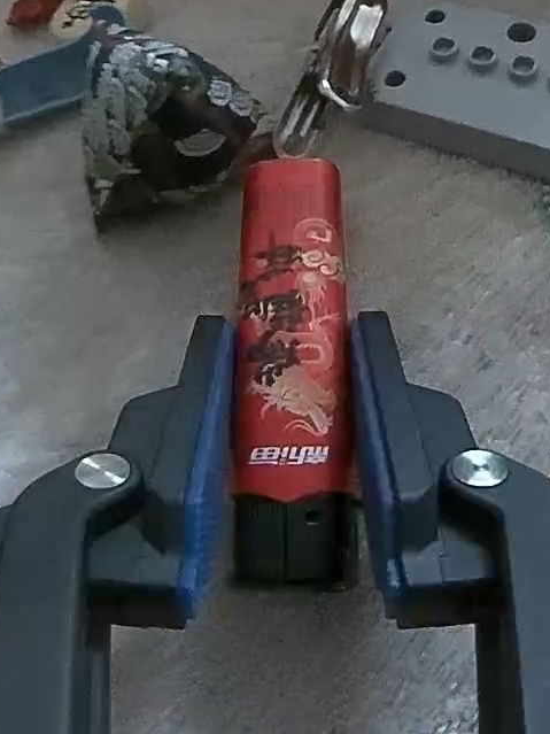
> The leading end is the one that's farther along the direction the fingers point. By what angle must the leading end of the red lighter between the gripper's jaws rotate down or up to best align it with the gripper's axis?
Turn it 34 degrees down.
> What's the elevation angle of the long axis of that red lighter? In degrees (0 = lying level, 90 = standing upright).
3 degrees.
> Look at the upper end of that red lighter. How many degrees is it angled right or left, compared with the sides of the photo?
0 degrees.
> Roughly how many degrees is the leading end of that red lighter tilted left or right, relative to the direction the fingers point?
0 degrees.
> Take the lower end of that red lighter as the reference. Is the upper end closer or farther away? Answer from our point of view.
Farther away.
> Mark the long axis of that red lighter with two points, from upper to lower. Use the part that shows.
x=294, y=159 and x=292, y=585
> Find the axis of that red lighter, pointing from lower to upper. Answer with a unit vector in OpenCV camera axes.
x=0.02, y=-0.91, z=0.41
